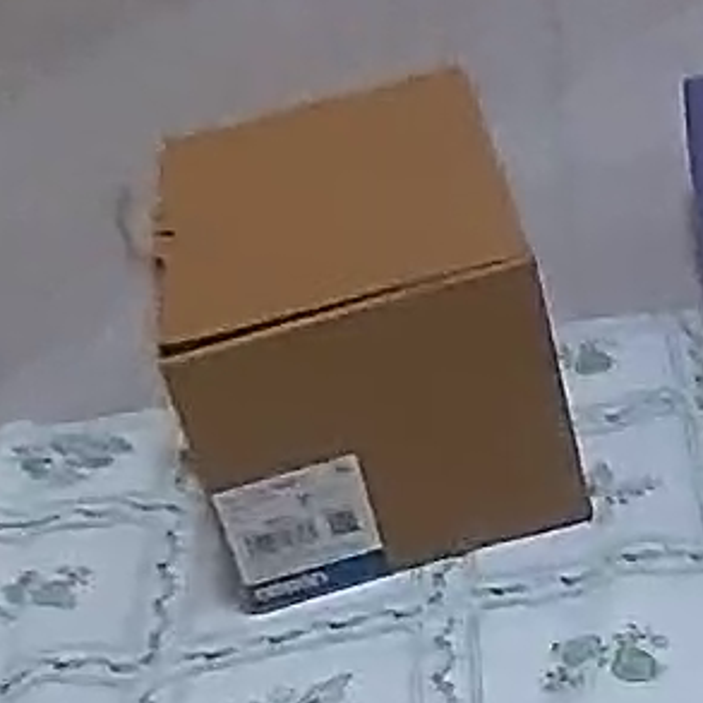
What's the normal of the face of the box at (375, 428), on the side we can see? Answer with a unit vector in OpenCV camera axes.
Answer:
[0.09, 0.46, -0.89]
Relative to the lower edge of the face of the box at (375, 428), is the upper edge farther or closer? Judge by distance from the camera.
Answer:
Closer
